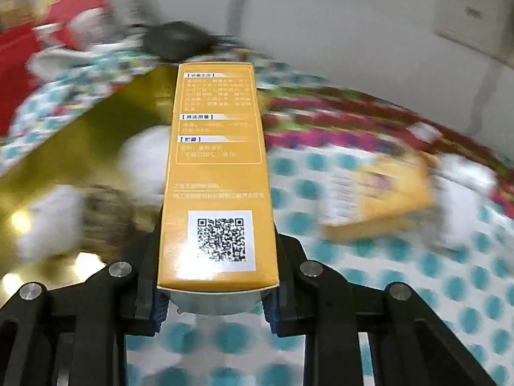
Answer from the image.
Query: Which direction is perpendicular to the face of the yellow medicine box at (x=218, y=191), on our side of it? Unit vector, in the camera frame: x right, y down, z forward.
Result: x=0.09, y=-0.45, z=-0.89
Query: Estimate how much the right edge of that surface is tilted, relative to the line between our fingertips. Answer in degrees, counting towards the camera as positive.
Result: 2
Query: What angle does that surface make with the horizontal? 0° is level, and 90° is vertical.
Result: 11°.
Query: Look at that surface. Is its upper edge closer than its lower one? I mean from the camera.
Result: No.
